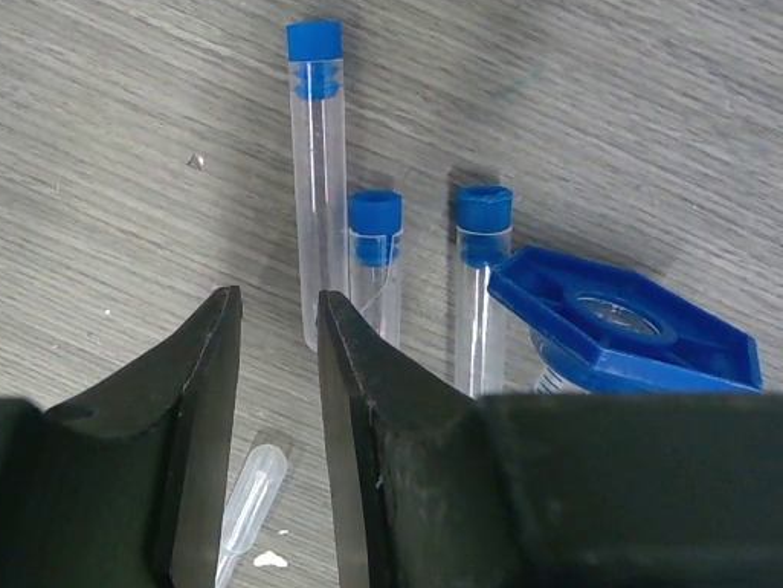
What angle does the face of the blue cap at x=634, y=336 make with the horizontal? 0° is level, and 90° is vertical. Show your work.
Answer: Normal (right, down, forward): (0.29, -0.86, -0.42)
Up: (0.06, 0.39, -0.92)
Result: 86°
